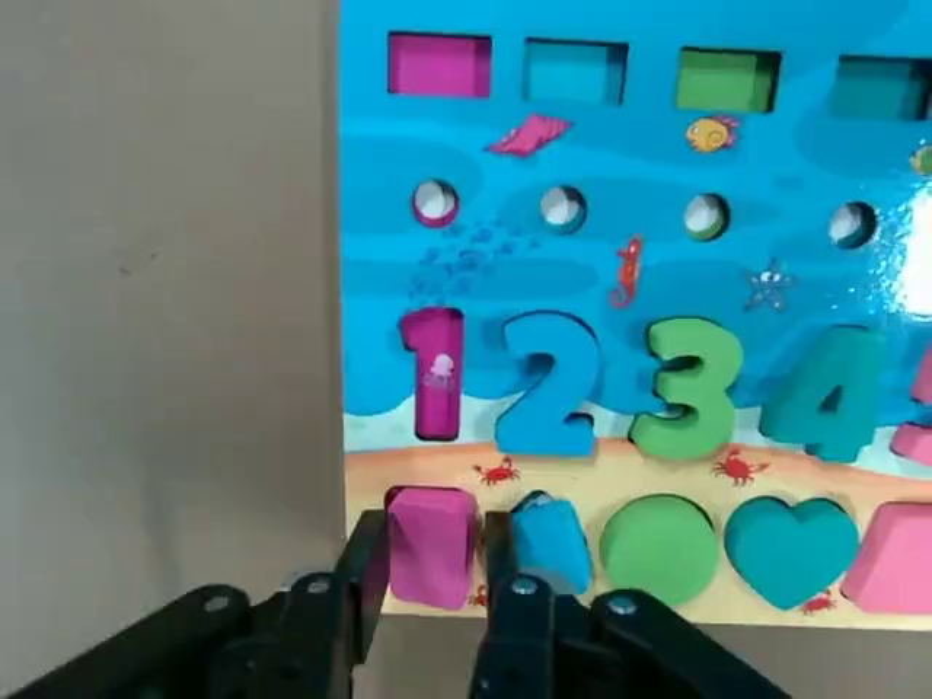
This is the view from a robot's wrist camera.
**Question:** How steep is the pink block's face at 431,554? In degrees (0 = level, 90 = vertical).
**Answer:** 5°

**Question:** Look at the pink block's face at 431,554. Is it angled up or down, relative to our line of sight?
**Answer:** down

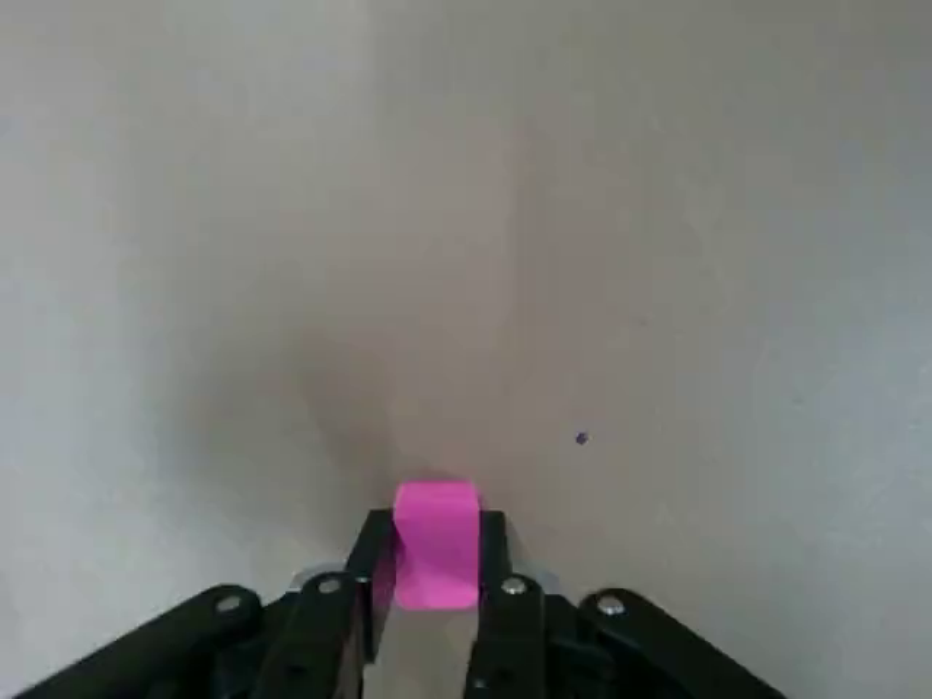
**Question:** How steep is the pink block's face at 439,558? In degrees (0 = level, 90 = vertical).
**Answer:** 3°

